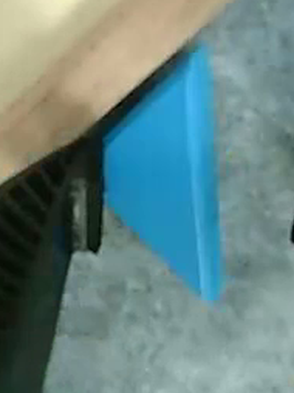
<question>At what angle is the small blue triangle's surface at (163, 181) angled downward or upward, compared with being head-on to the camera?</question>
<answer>37° down.</answer>
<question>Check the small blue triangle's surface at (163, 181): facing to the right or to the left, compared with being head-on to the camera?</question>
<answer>Left.</answer>
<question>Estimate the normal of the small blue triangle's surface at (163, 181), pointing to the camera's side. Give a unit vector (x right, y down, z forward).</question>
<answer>x=-0.32, y=0.59, z=-0.74</answer>
